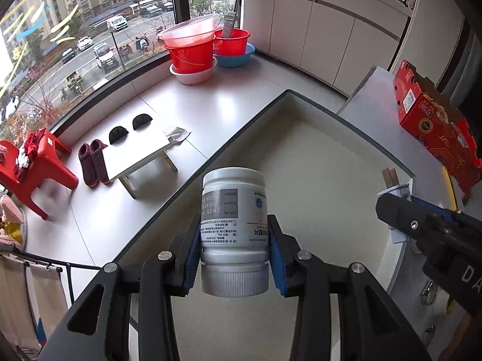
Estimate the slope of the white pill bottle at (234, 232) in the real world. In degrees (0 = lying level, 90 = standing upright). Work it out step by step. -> Ends: upper (233, 167); lower (235, 297)
Axis, lower to upper (right, down, forward): (-0.03, -0.94, 0.35)
Up: (0.05, -0.46, -0.88)
Result: 7 degrees
